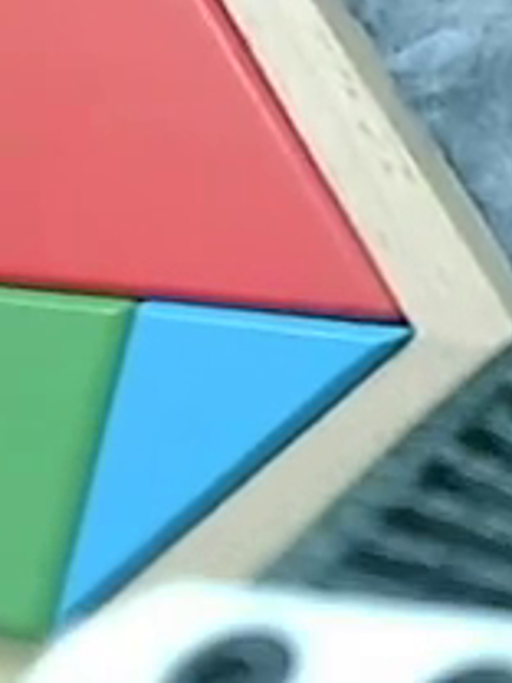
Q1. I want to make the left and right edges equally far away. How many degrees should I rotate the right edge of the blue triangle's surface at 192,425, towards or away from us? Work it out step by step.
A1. Normal (right, down, forward): (-0.60, -0.09, -0.80)
Result: Turn it away from us by 38 deg.

